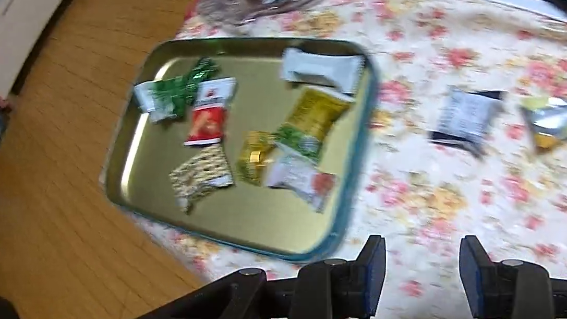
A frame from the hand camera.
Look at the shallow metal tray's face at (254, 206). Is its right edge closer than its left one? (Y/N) Y
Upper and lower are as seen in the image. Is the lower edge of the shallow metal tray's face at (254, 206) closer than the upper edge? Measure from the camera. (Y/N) Y
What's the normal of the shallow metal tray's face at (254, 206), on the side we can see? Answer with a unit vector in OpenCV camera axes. [-0.42, -0.33, -0.85]
